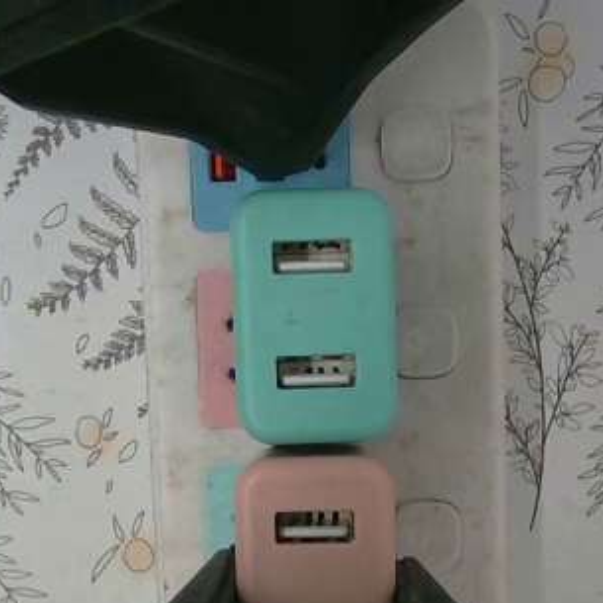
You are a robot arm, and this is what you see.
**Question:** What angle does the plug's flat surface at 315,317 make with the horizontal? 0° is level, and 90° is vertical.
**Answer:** 5 degrees.

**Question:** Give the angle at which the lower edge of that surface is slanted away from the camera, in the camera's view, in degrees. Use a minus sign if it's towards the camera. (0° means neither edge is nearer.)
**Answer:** -8

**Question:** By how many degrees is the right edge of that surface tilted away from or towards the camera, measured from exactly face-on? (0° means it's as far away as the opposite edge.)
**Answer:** Away by 5 degrees.

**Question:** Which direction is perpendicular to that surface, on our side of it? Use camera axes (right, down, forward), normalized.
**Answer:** x=0.07, y=-0.15, z=-0.99

